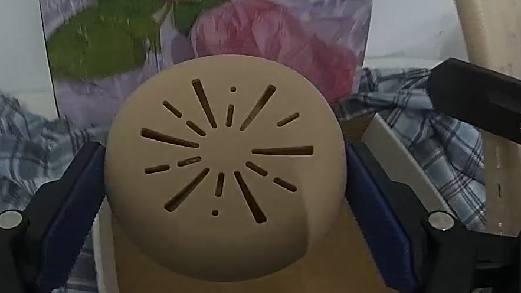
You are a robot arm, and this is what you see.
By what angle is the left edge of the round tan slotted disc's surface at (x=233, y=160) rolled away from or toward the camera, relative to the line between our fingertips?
1 degree away from the camera
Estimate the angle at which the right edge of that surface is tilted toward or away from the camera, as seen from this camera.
1 degree away from the camera
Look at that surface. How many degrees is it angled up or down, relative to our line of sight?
23 degrees up
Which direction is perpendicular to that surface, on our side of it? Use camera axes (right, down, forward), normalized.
(0.08, -0.42, -0.90)
